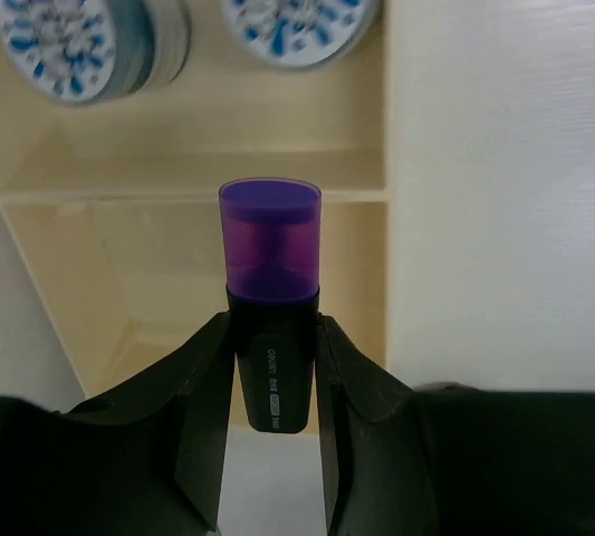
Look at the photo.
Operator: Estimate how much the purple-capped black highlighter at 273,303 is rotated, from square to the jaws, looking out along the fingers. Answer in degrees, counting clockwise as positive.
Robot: 0
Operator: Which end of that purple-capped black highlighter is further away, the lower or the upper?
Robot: lower
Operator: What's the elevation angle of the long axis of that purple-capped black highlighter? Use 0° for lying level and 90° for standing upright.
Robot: 4°
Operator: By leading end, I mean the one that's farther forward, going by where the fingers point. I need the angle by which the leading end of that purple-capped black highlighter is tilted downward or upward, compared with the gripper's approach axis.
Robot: 67° up
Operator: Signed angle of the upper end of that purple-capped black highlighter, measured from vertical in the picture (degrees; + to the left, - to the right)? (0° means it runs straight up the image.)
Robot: 2
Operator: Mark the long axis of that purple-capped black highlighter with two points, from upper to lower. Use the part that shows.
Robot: 269,178 and 277,433
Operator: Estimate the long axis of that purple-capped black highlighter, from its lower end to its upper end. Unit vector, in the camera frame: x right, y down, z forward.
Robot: x=0.00, y=-0.90, z=-0.45
